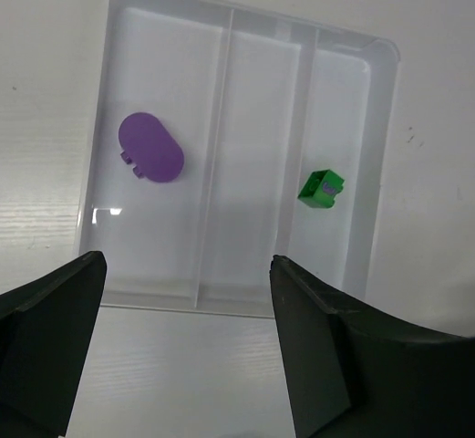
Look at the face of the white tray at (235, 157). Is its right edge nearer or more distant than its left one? more distant
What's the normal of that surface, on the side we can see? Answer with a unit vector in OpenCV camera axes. (0.27, 0.05, -0.96)
